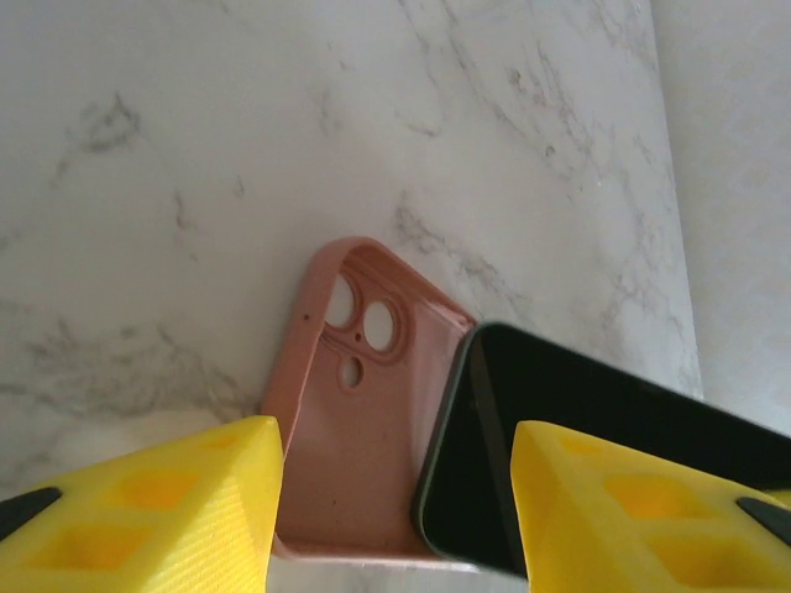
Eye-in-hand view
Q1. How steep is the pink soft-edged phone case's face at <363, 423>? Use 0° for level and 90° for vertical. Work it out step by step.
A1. Normal (right, down, forward): (0.76, -0.14, -0.63)
Up: (0.77, -0.10, -0.63)
Result: 2 degrees

